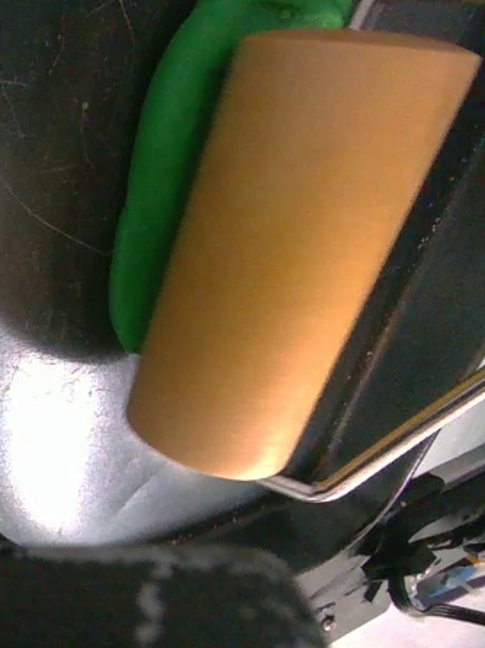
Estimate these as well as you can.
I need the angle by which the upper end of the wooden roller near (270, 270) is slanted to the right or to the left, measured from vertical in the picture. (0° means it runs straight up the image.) to the right by 21 deg
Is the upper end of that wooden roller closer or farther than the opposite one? closer
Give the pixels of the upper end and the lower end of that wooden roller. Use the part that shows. (364, 32) and (193, 468)
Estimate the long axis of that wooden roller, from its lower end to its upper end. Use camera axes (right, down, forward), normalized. (0.29, -0.89, -0.34)
